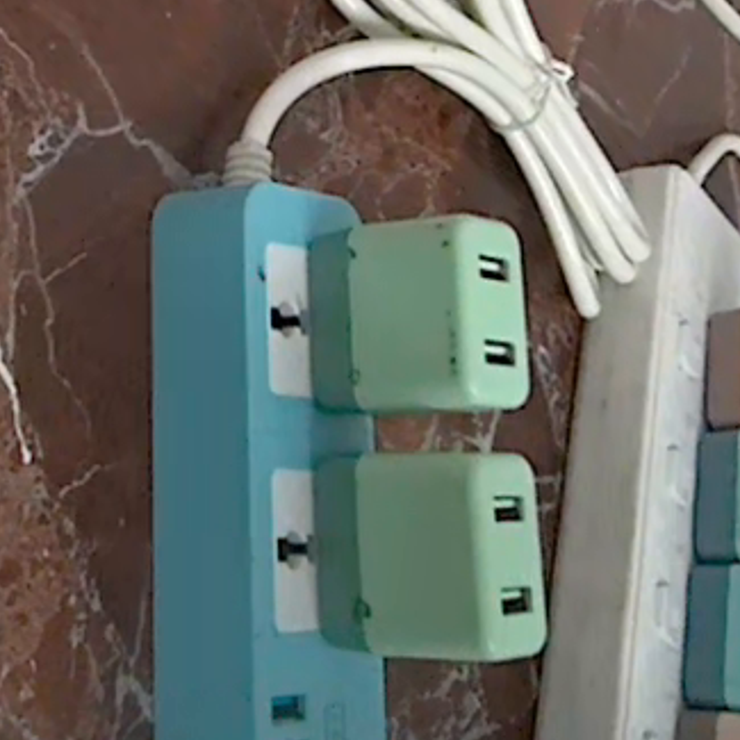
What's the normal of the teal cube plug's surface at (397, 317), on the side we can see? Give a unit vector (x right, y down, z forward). x=-0.59, y=-0.03, z=-0.81
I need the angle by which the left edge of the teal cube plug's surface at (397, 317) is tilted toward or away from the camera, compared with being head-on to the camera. away from the camera by 35 degrees
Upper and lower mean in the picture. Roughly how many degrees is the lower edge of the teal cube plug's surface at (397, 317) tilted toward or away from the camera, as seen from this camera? toward the camera by 4 degrees
